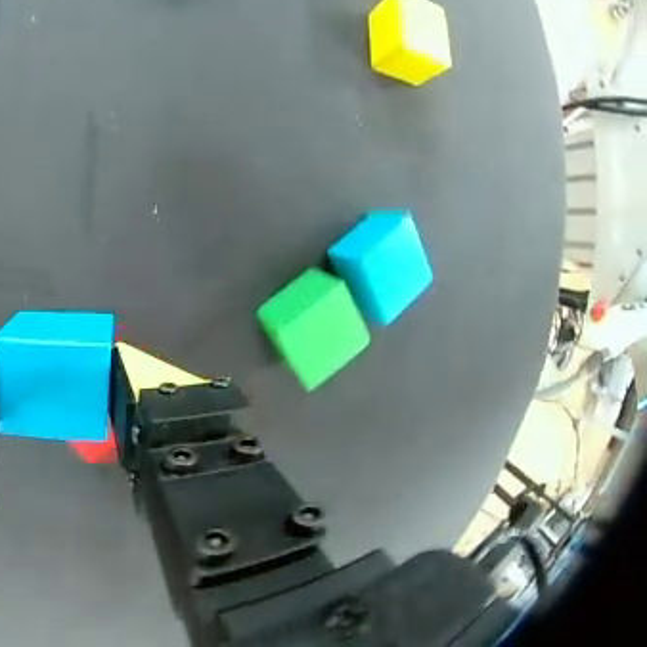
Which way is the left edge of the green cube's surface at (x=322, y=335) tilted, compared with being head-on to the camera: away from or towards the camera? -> Towards.
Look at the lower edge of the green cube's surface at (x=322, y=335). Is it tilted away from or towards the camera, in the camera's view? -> Away.
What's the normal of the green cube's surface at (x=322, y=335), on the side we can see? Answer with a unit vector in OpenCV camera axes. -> (0.44, 0.24, -0.87)
